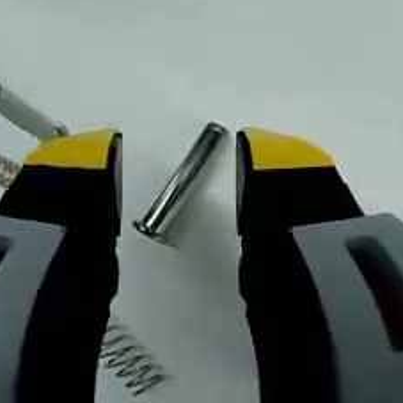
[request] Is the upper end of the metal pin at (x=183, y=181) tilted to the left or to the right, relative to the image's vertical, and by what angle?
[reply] to the right by 32°
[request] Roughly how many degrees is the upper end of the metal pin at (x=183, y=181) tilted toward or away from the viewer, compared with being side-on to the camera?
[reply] away from the viewer by 6°
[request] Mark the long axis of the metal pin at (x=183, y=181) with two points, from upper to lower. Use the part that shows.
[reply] (x=217, y=124) and (x=146, y=236)
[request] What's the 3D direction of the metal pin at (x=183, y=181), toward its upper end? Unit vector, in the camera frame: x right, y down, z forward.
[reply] x=0.49, y=-0.87, z=0.08
